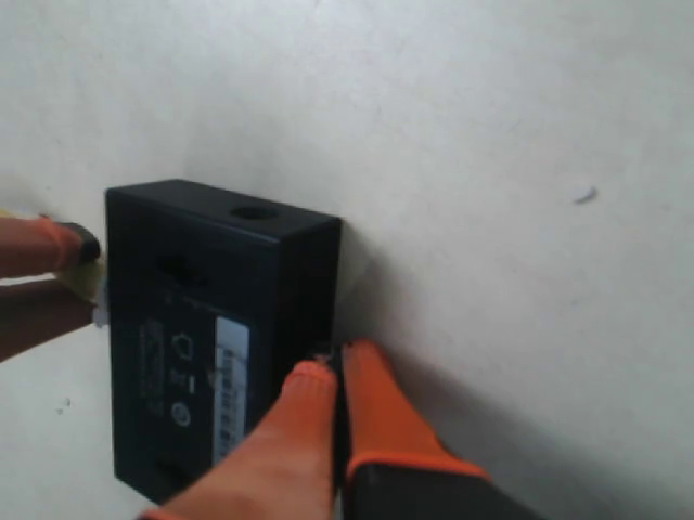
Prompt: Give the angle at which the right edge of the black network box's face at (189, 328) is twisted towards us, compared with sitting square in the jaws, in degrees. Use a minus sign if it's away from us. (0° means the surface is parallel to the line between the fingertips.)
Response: 33

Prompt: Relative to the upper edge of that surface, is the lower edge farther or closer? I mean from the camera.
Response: Farther

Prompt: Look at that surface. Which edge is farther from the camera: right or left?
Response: Left

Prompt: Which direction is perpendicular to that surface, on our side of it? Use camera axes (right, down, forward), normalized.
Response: [-0.53, 0.23, -0.81]

